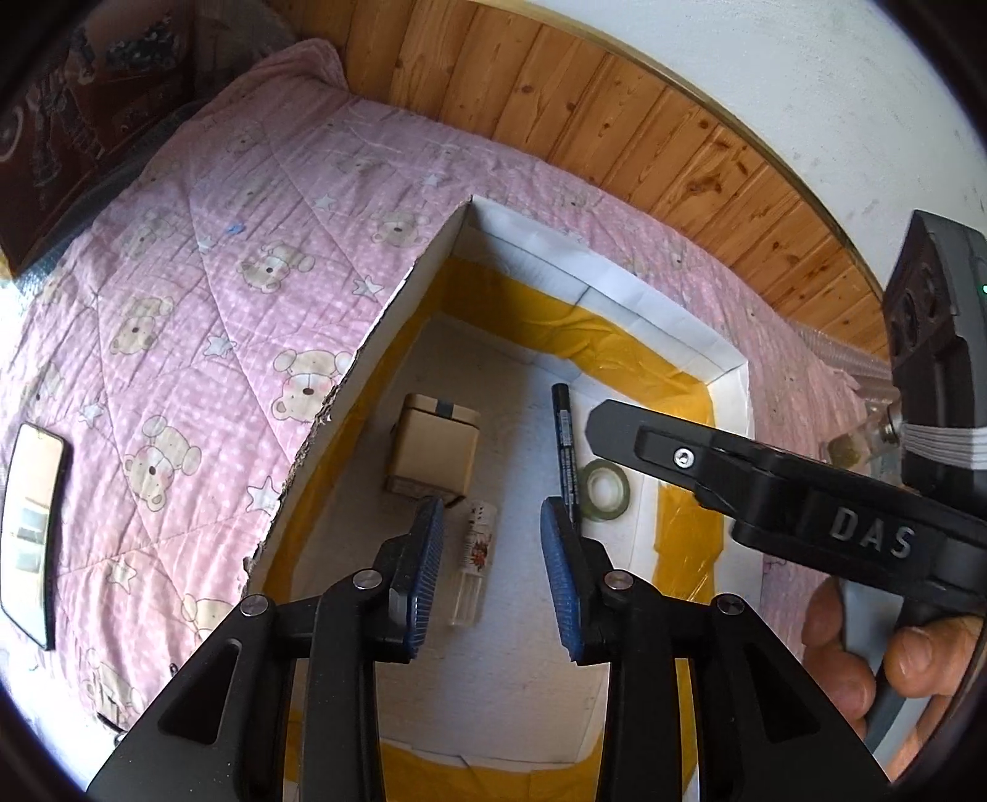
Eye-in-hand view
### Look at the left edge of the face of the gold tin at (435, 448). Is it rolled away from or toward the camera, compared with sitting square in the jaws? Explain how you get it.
Normal (right, down, forward): x=0.36, y=-0.37, z=-0.86
Line between the fingertips: x=1.00, y=0.01, z=0.03
Result: Toward the camera

